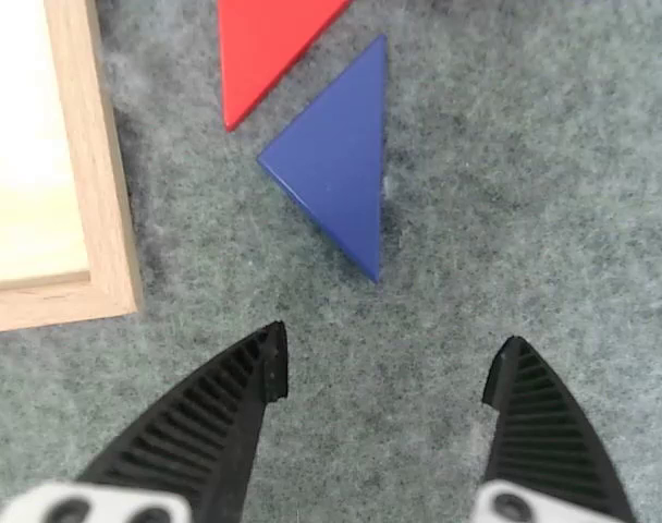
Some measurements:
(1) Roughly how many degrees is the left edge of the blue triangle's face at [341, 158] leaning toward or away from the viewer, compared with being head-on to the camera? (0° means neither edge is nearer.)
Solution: 8 deg toward
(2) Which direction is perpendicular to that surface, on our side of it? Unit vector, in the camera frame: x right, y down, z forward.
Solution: x=0.12, y=0.10, z=-0.99
